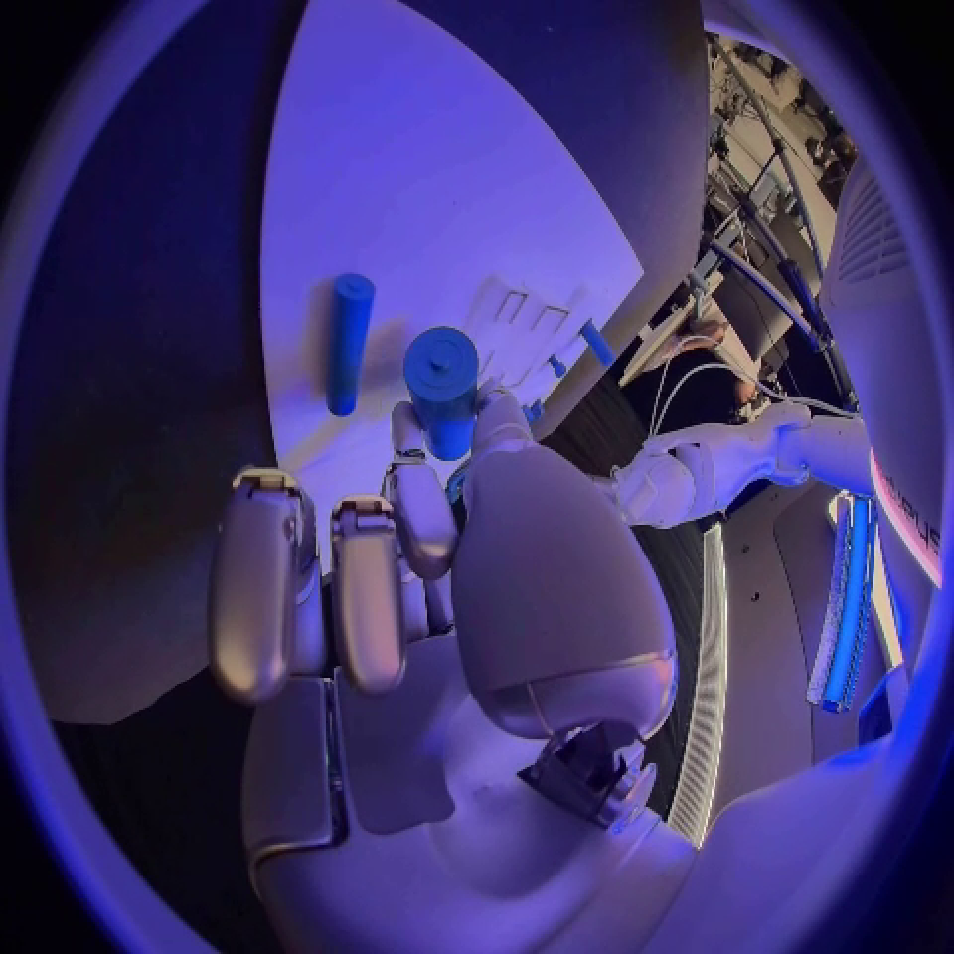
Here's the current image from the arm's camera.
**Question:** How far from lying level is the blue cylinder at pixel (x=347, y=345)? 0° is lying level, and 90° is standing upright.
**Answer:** 1°

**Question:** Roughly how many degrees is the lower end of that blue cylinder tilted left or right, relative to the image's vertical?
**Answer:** left by 8°

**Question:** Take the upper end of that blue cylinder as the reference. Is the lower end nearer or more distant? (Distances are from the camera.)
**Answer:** more distant

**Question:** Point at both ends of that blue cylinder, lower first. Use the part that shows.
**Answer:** (x=339, y=416) and (x=358, y=274)

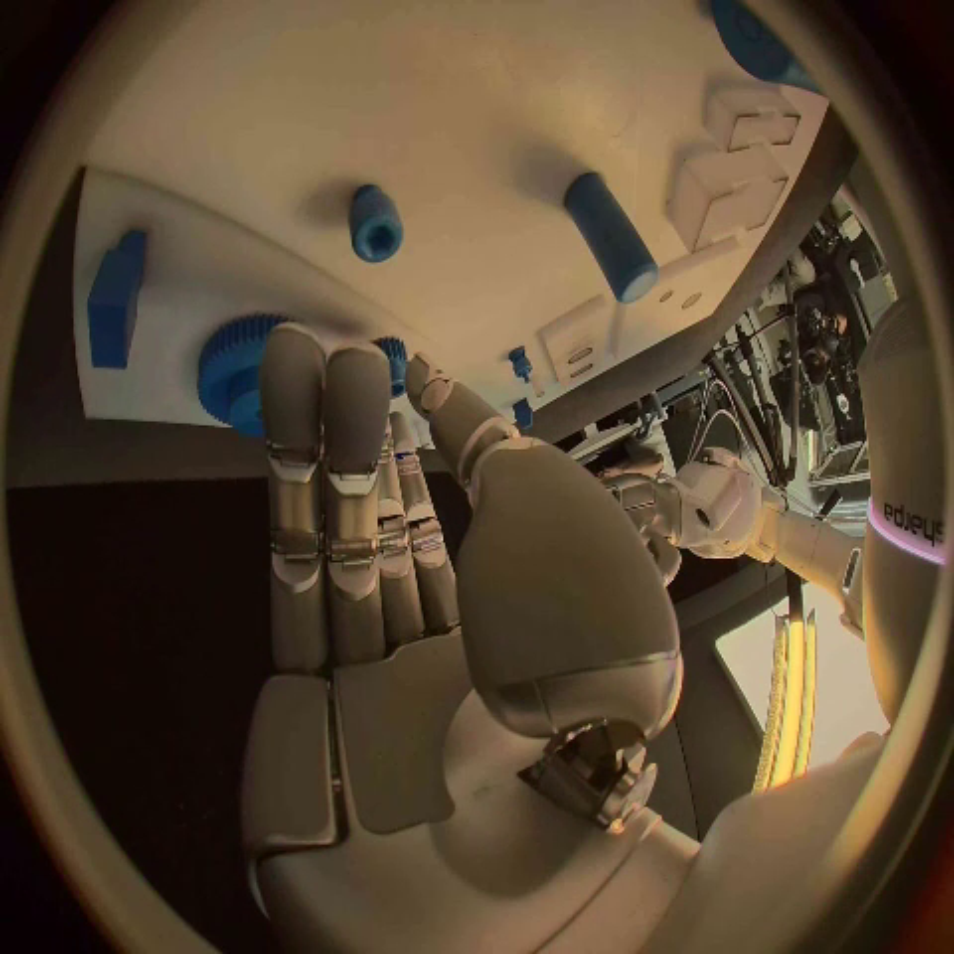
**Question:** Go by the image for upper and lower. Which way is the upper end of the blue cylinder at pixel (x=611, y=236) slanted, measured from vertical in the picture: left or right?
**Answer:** left

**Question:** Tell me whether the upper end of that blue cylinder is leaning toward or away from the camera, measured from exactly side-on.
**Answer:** away from the camera

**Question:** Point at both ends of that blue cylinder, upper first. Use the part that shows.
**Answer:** (x=572, y=183) and (x=645, y=292)

